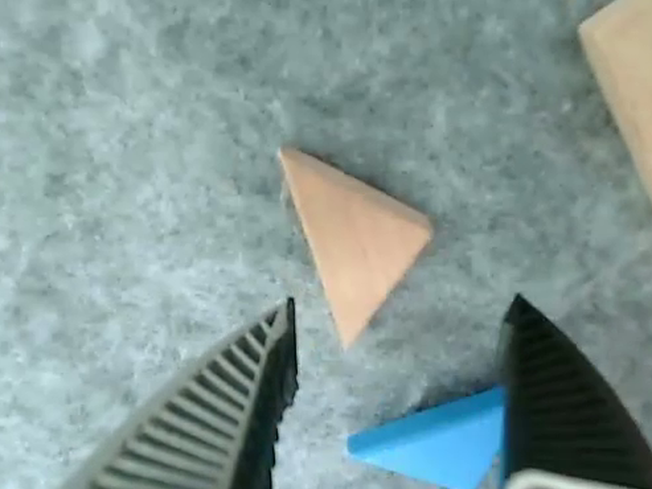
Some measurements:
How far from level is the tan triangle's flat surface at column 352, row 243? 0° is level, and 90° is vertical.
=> 8°
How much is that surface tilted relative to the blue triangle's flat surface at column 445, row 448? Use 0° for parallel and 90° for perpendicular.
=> 8°
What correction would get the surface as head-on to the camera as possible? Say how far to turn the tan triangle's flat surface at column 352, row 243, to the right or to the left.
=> turn it right by 1°
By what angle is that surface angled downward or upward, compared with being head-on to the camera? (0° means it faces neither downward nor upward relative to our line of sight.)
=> down by 18°
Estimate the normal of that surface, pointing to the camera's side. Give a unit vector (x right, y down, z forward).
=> [-0.06, 0.31, -0.95]
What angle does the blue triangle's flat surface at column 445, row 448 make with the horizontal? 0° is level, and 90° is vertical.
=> 1°
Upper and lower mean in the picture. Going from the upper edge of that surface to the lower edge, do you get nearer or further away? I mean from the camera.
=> further away
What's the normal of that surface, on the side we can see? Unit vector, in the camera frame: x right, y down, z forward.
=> [0.01, 0.43, -0.90]
